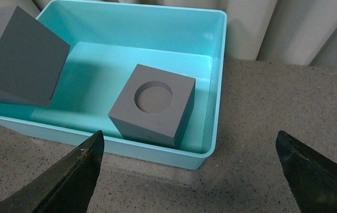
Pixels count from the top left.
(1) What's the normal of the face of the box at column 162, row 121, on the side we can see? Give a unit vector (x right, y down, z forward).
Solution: (-0.07, -0.50, -0.87)
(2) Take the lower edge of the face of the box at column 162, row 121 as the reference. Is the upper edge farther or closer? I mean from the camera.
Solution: Farther.
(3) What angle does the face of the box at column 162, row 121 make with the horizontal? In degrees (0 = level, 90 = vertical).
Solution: 1 degree.
